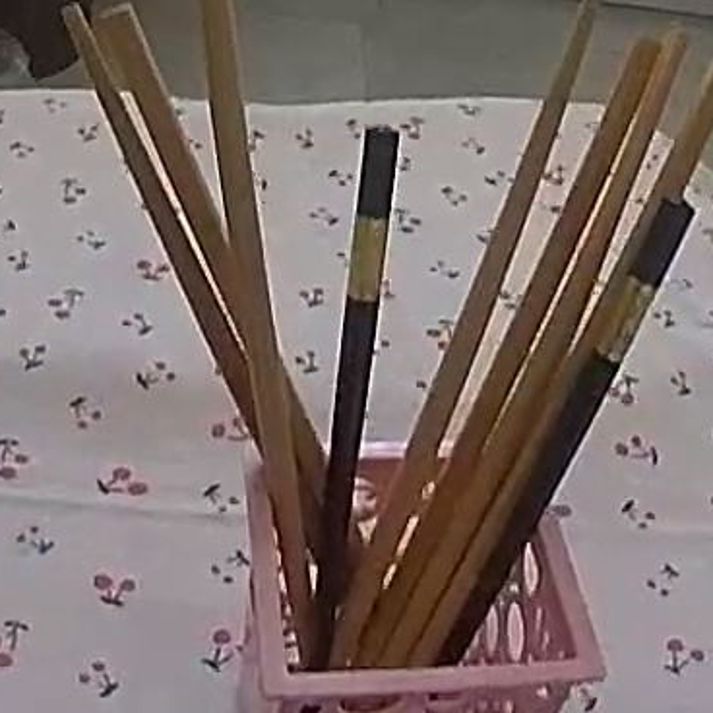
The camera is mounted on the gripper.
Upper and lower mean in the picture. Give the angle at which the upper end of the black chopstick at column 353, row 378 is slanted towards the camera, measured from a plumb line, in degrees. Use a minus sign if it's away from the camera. -31
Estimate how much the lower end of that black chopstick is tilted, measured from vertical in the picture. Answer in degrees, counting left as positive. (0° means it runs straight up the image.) 7
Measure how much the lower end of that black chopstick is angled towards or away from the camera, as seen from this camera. 14 degrees away
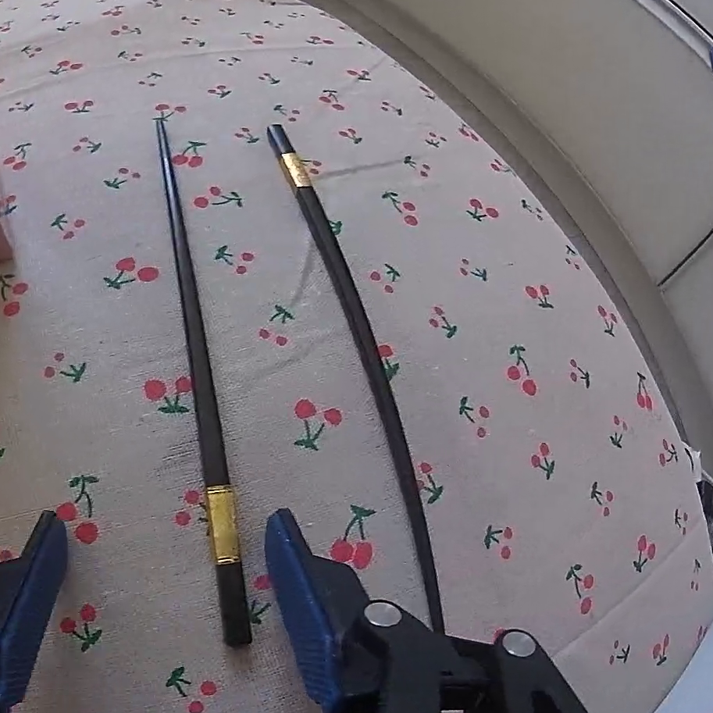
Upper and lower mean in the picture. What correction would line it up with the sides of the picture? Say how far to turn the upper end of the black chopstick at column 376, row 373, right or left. turn it 18 degrees right
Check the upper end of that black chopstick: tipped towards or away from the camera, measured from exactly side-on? away
